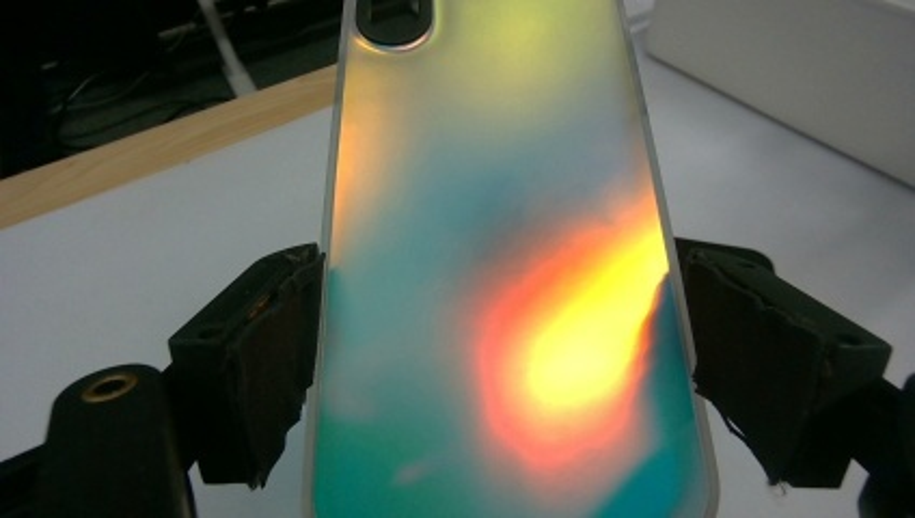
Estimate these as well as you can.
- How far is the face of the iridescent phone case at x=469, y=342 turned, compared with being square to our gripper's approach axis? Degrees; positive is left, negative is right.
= -4
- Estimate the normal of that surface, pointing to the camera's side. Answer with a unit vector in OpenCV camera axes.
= [0.06, -0.26, -0.96]
